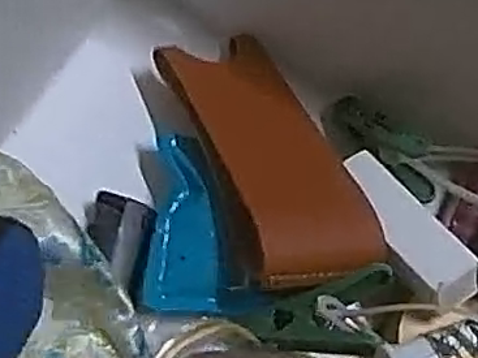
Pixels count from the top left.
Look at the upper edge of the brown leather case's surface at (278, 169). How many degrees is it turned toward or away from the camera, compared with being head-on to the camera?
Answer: 42 degrees away.
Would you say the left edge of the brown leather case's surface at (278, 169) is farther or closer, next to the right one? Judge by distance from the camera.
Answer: Closer.
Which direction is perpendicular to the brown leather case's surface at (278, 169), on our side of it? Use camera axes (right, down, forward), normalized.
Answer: x=0.29, y=-0.62, z=-0.73
